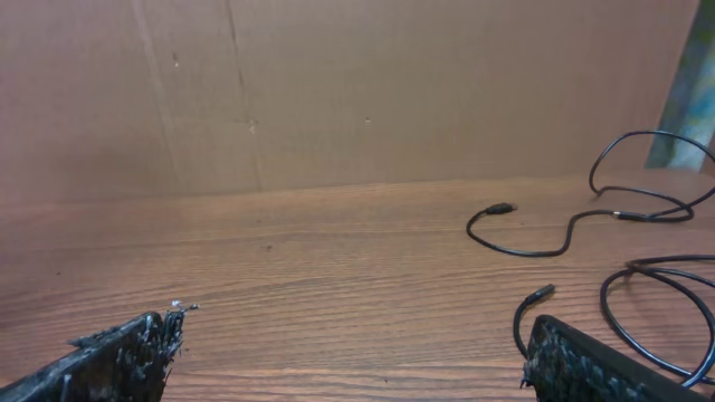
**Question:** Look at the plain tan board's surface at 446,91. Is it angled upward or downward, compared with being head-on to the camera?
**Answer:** down

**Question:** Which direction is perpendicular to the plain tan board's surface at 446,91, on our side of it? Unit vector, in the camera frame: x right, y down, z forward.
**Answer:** [-0.02, 0.42, -0.91]

